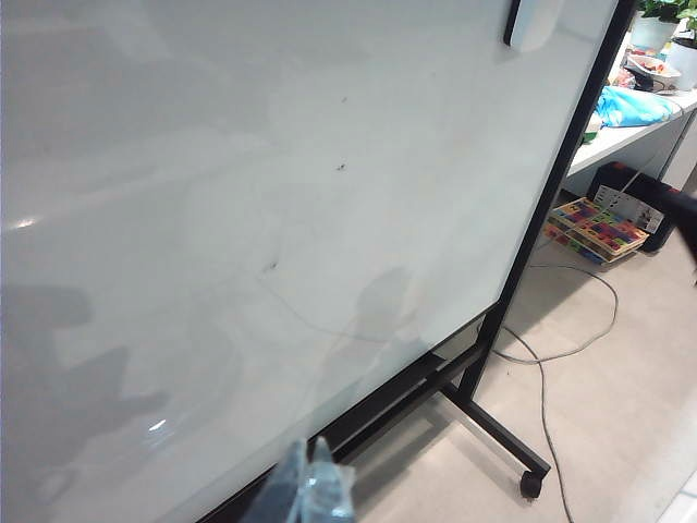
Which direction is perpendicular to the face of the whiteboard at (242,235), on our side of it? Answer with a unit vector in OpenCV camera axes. x=0.67, y=0.51, z=-0.54
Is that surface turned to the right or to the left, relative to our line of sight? right
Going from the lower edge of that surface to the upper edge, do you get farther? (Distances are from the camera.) no
